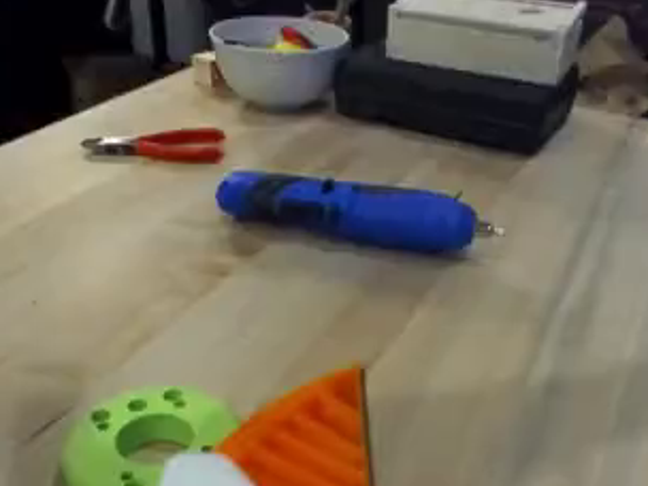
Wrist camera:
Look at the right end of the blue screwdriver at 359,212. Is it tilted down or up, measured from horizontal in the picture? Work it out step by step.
Ends: right 499,235; left 218,188
Result: Down
